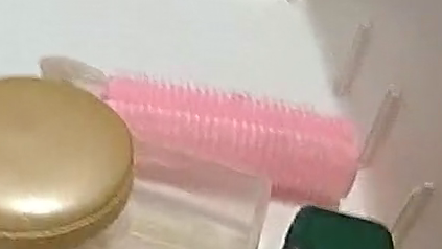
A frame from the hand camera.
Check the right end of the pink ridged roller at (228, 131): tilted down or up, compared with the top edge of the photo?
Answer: down
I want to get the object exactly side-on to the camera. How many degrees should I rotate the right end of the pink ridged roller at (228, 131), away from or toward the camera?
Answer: turn it 7 degrees toward the camera
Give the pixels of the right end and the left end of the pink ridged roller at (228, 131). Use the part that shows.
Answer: (356, 174) and (97, 97)
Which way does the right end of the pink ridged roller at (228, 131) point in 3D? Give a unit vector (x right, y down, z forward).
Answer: [0.96, 0.24, 0.11]
